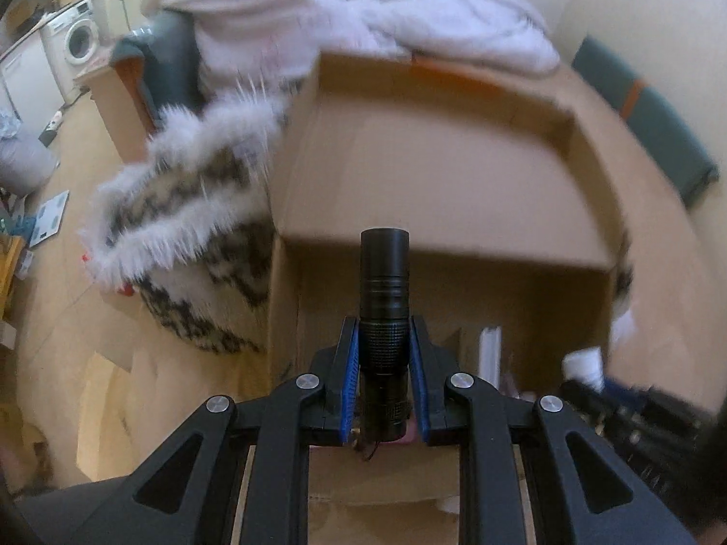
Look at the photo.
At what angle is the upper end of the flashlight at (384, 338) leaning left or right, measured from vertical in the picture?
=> 0 degrees
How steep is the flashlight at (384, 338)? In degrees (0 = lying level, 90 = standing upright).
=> 24 degrees
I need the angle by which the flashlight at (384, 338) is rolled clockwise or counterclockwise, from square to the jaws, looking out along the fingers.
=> counterclockwise by 1 degree
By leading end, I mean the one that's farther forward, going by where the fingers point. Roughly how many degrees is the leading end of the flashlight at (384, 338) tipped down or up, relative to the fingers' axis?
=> up by 67 degrees
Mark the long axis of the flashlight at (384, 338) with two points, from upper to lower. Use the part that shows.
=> (383, 228) and (385, 447)
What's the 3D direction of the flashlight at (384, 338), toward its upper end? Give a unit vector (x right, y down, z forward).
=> [0.00, -1.00, 0.05]
